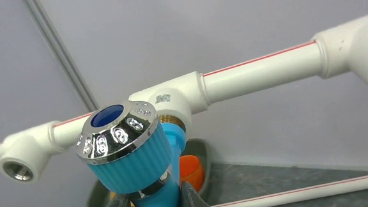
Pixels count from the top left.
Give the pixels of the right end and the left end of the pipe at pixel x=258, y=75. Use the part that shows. x=320, y=56 and x=205, y=91
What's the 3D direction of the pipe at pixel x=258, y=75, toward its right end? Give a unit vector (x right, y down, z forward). [0.95, -0.27, -0.15]
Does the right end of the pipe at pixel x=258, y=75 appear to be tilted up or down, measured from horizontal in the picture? up
